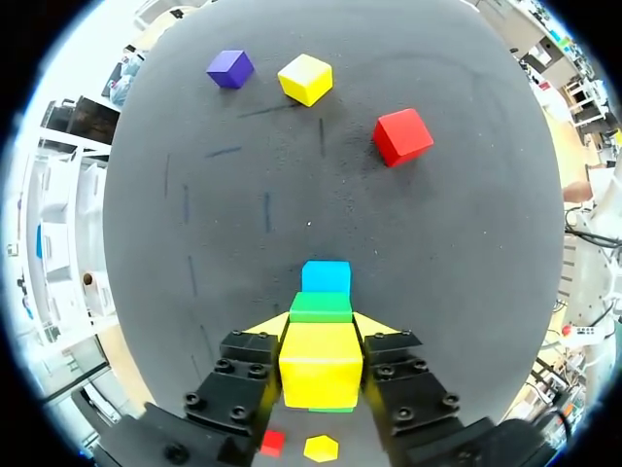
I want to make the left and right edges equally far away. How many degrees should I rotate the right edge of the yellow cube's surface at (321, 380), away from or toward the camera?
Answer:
Turn it 2 degrees away from the camera.
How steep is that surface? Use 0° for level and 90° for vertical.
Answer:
3 degrees.
